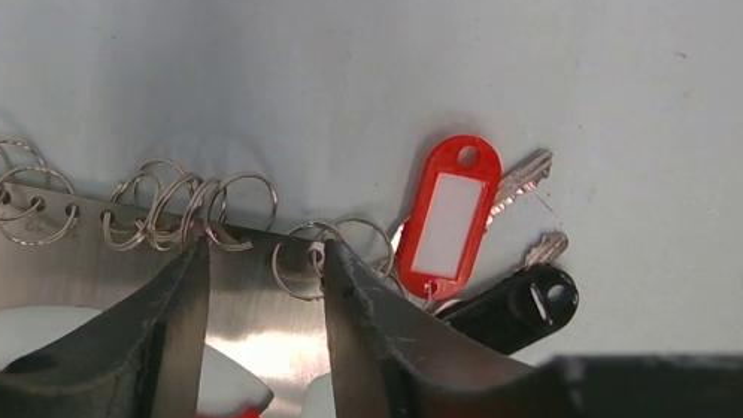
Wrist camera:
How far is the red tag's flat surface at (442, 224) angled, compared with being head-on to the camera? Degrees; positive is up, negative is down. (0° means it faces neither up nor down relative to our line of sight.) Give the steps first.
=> Normal (right, down, forward): [0.22, 0.24, -0.95]
Result: -16
